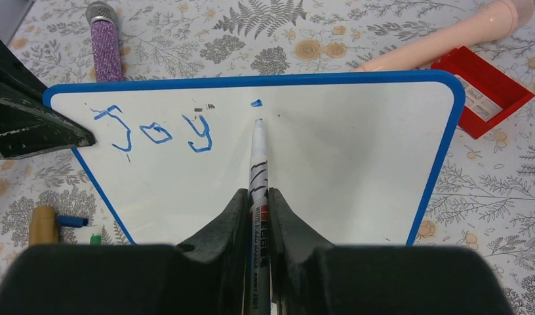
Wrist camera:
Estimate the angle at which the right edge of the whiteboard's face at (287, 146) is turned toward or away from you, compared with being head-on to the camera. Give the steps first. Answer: Normal (right, down, forward): (-0.13, 0.60, -0.79)
Result: 5° toward
